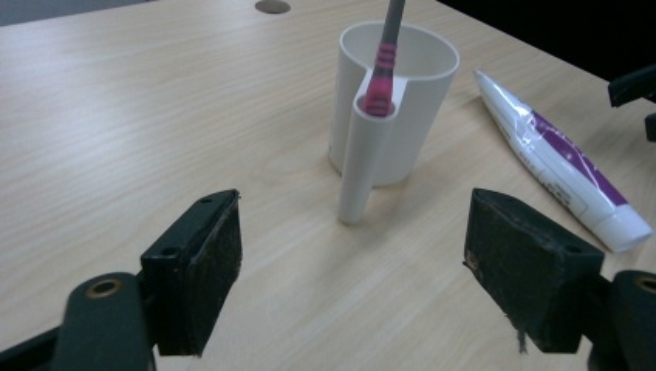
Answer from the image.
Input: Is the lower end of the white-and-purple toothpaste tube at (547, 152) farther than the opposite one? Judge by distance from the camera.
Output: Nope.
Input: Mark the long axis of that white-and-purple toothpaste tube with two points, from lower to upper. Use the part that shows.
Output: (636, 245) and (472, 74)
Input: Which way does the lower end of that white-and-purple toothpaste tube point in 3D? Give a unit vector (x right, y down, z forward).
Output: (0.32, 0.77, -0.56)
